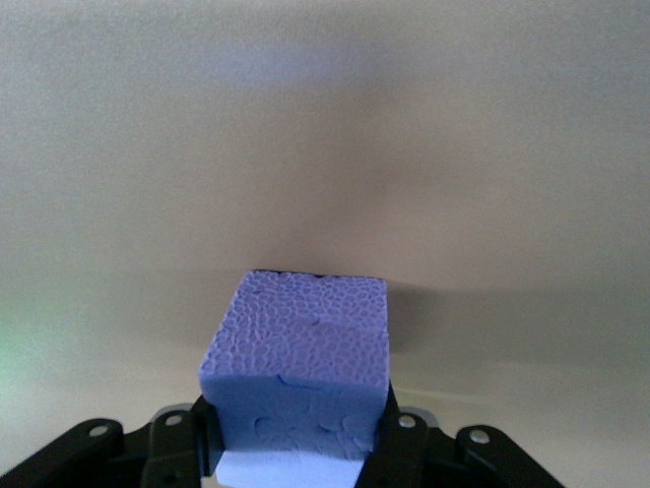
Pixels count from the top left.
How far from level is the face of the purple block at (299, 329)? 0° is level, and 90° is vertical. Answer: 86 degrees
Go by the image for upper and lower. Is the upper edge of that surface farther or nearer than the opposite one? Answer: farther
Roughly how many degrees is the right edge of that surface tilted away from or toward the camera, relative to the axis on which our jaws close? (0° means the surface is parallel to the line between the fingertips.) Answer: 2 degrees away
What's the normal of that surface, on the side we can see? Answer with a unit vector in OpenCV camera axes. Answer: x=0.02, y=-0.86, z=-0.52
